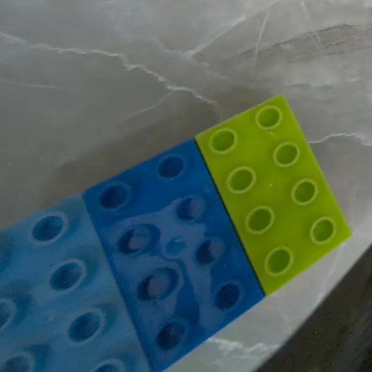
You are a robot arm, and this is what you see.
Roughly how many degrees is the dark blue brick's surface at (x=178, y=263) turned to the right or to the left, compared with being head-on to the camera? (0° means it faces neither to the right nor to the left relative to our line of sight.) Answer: Left by 15°.
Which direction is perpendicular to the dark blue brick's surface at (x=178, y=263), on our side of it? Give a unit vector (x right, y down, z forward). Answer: x=-0.26, y=-0.12, z=-0.96
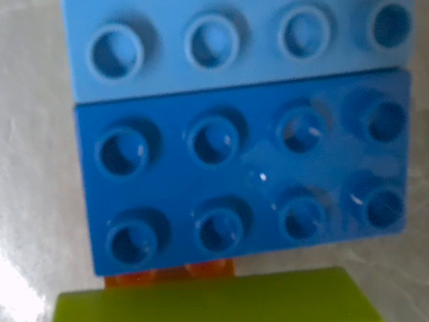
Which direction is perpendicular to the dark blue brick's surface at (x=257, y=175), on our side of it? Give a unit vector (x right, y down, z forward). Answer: x=0.20, y=0.29, z=-0.94
